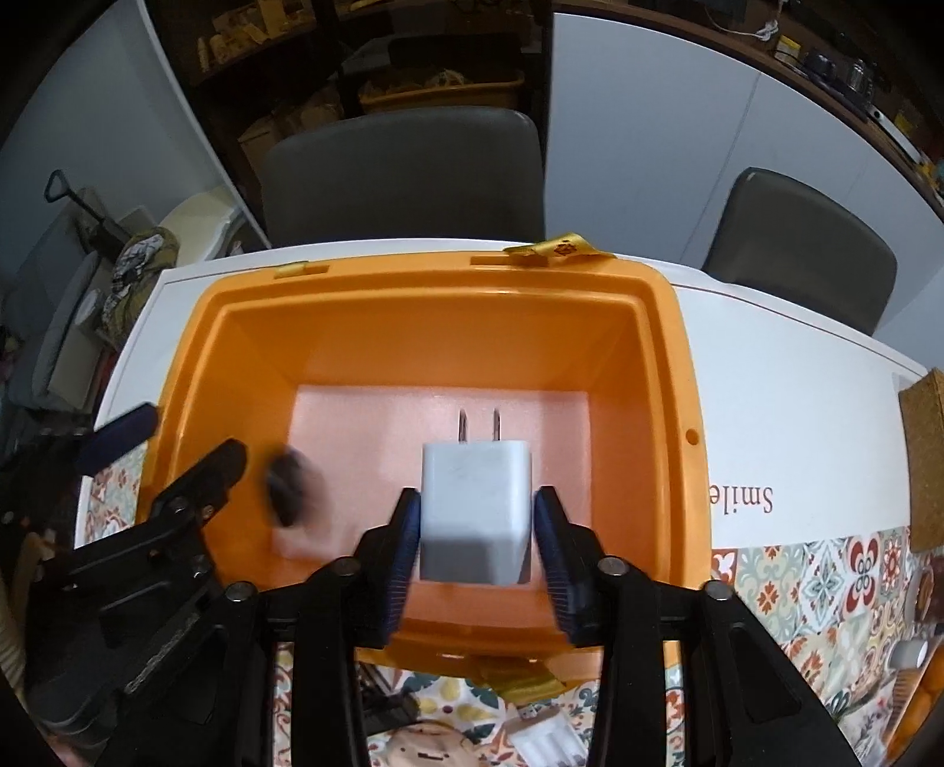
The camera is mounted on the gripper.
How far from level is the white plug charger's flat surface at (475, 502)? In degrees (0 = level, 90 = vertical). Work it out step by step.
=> Normal (right, down, forward): x=-0.09, y=-0.37, z=-0.92
Up: x=-0.07, y=-0.42, z=-0.90
Result: 3 deg.
